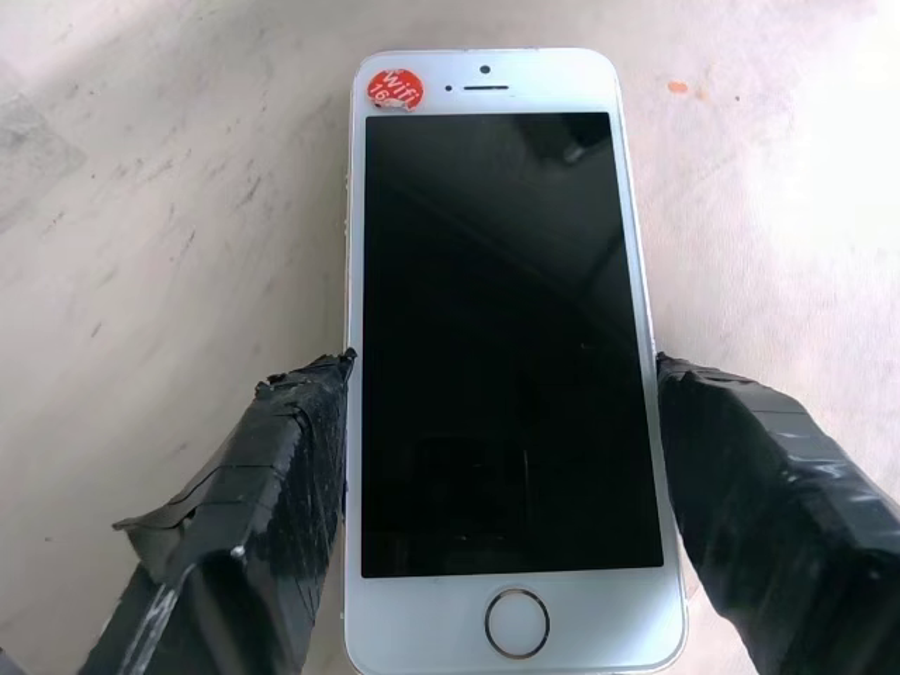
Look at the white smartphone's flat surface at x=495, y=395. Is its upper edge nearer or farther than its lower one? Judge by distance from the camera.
Farther
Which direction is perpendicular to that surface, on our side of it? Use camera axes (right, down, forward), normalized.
(0.02, -0.31, -0.95)
